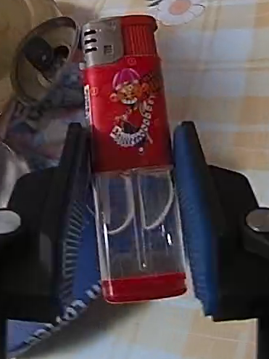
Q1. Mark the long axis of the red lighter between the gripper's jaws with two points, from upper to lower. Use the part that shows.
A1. (116, 17) and (144, 300)

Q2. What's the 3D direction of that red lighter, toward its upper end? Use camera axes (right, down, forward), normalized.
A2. (-0.10, -0.99, 0.06)

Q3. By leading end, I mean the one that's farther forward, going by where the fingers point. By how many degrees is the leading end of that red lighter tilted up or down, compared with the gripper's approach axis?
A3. up by 52°

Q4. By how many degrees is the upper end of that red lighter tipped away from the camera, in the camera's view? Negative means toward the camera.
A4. 7

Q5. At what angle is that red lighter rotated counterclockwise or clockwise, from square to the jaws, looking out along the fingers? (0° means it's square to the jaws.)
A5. counterclockwise by 7°

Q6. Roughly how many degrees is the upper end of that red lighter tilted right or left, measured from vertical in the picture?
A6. left by 6°

